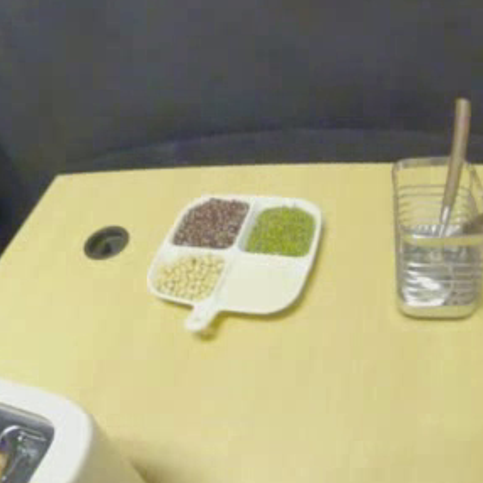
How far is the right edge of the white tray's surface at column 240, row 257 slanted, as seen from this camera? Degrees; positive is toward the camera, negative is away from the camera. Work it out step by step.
Normal (right, down, forward): x=-0.18, y=-0.70, z=-0.69
Result: 14
